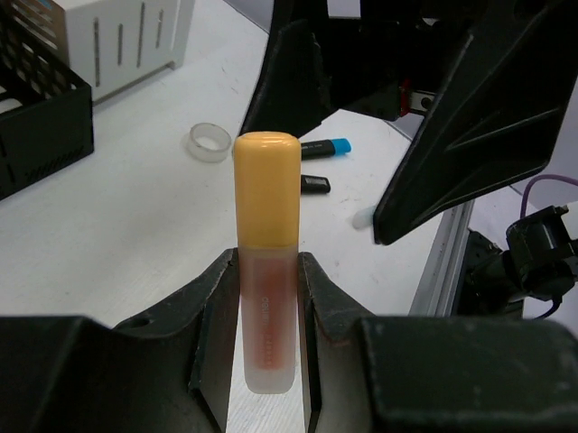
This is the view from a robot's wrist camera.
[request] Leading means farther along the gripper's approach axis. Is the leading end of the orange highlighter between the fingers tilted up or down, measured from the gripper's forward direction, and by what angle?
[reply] 64° up
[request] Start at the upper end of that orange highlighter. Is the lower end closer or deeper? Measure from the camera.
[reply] Deeper
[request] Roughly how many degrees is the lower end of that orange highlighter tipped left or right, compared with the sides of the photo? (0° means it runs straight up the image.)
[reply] 2° right
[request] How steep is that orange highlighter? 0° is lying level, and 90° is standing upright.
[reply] 51°
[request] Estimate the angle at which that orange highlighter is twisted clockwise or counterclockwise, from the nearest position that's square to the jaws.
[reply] 1° counterclockwise
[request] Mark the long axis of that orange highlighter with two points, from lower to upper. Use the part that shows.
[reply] <271, 393> and <261, 132>
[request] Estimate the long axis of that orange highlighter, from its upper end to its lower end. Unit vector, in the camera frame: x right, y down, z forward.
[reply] x=0.01, y=0.91, z=0.41
